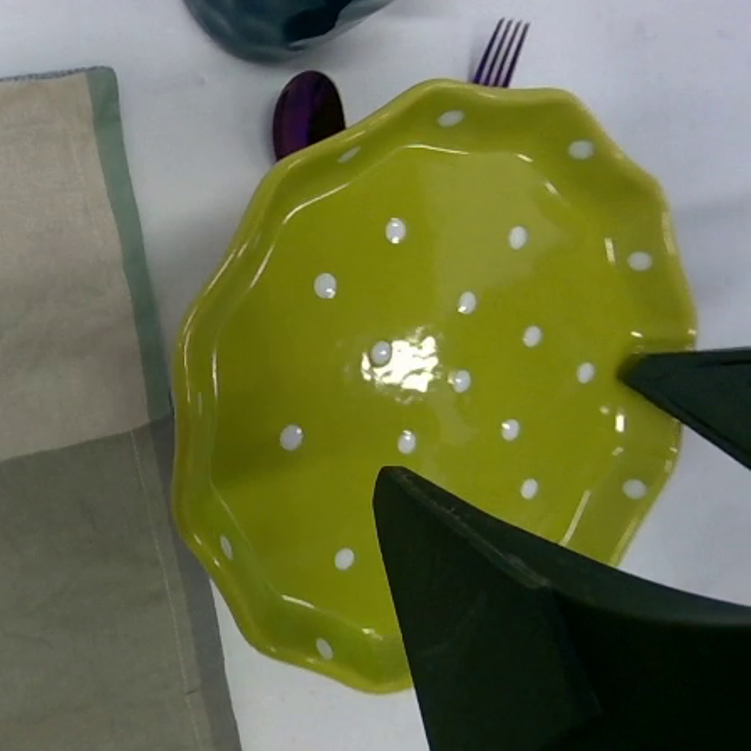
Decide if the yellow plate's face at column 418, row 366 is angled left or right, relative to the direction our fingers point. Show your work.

Normal (right, down, forward): (0.53, 0.19, -0.83)
Fingers: (-0.16, -0.75, 0.65)
Result: Right

